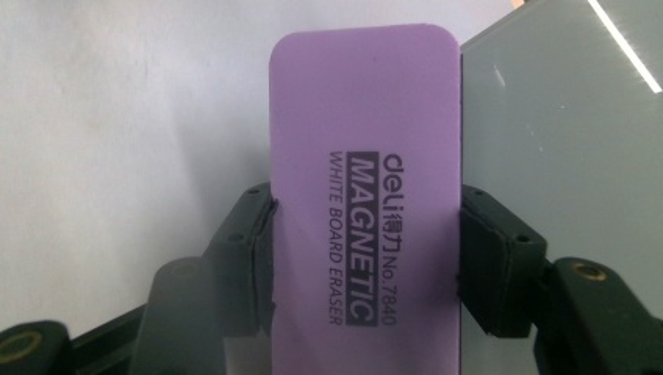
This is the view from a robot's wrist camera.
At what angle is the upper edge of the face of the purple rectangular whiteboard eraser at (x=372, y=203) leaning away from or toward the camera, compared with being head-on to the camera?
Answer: Toward by 3 deg
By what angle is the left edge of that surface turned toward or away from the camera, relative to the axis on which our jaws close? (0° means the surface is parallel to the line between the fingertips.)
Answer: Away by 7 deg
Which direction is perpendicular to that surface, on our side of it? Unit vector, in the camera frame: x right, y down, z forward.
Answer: x=-0.12, y=0.00, z=-0.99
